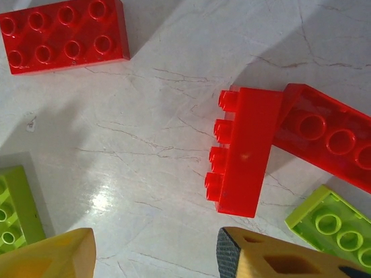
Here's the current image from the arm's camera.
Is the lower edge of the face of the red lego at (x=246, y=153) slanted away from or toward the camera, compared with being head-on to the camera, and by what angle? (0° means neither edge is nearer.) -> 17° away.
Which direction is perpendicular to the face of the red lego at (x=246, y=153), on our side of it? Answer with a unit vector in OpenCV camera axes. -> x=-0.01, y=0.23, z=-0.97
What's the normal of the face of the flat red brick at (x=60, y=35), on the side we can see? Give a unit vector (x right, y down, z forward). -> x=0.01, y=0.22, z=-0.97
